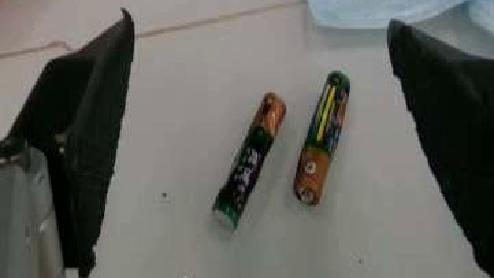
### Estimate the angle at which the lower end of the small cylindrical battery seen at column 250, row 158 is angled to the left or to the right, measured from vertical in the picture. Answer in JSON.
{"direction": "left", "degrees": 24}

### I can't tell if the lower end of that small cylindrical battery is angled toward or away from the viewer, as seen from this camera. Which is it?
Toward.

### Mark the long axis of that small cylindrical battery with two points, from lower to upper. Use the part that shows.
column 222, row 221 and column 278, row 97

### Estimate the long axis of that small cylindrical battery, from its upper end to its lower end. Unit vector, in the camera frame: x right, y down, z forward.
x=-0.47, y=0.76, z=-0.45

